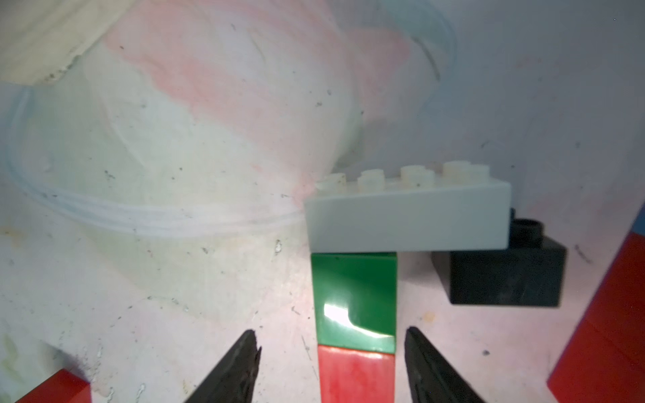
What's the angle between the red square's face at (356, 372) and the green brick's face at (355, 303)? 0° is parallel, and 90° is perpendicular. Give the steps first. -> Normal (right, down, forward): [-0.19, 0.22, -0.96]
Other normal: [-0.19, 0.20, -0.96]
Result: 1°.
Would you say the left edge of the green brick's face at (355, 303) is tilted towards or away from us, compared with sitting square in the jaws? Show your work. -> Normal (right, down, forward): [-0.19, 0.20, -0.96]
Line between the fingertips: [1.00, 0.01, -0.02]
Result: Away.
